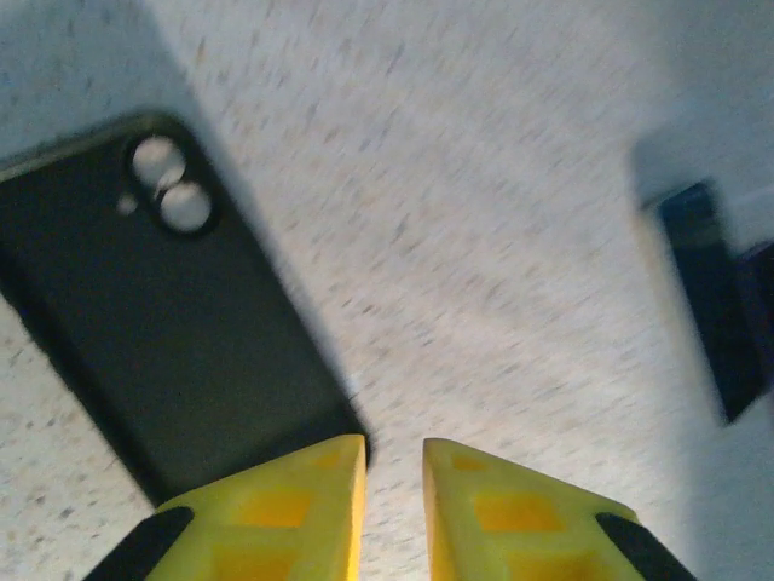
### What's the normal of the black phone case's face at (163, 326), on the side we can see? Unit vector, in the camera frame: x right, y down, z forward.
(0.43, -0.11, -0.90)

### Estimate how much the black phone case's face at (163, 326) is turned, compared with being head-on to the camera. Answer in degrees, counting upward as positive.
3

